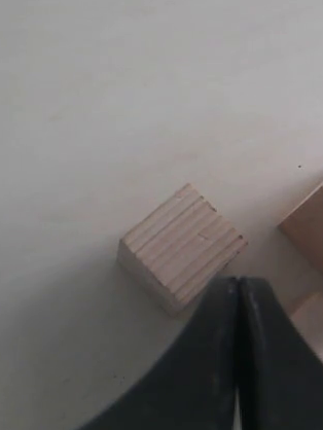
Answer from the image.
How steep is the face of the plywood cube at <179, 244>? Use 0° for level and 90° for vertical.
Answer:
0°
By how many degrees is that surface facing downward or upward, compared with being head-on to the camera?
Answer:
15° up
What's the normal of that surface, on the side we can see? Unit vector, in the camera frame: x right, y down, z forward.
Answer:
[0.10, -0.30, -0.95]
